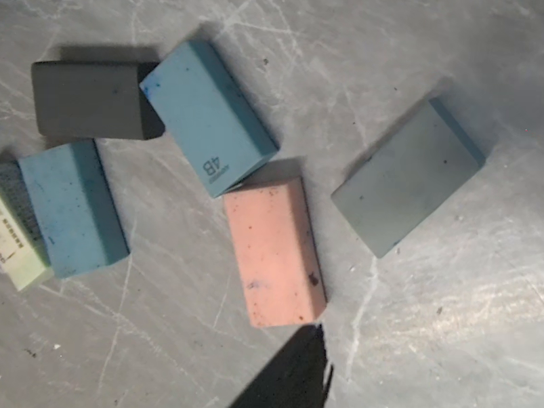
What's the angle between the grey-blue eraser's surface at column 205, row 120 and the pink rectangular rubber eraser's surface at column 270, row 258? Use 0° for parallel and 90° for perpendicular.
0°
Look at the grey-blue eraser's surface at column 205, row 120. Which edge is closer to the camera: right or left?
Right
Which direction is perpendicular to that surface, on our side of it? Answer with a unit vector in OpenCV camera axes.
(-0.55, 0.30, -0.78)
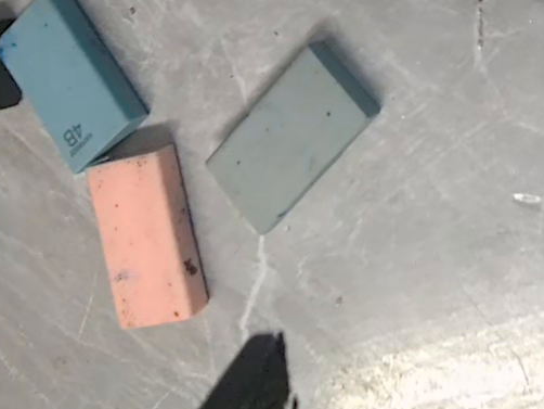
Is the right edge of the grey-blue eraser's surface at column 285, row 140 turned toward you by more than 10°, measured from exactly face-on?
Yep
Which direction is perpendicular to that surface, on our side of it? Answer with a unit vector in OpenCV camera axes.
(-0.47, 0.30, -0.83)
